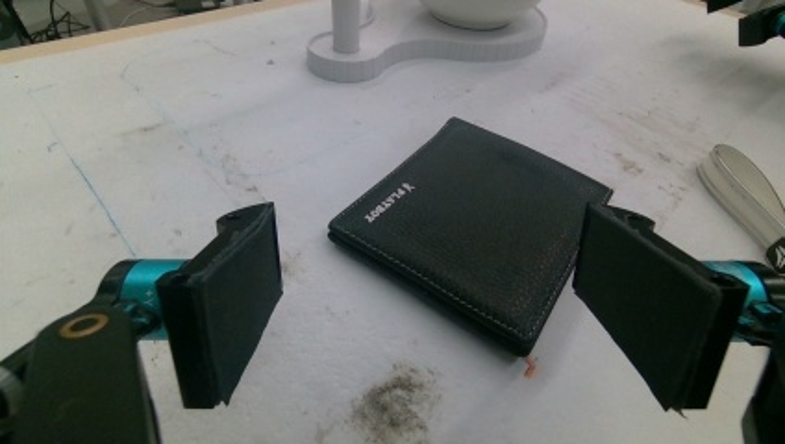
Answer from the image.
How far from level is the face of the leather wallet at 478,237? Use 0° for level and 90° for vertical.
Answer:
1 deg.
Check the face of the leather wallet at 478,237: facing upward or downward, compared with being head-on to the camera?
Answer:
Up.
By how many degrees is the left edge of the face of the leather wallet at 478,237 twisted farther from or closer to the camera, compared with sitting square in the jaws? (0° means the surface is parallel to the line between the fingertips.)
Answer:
Closer by 4 deg.
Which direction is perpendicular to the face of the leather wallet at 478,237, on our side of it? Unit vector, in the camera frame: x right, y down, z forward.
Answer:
[0.07, -0.68, -0.73]
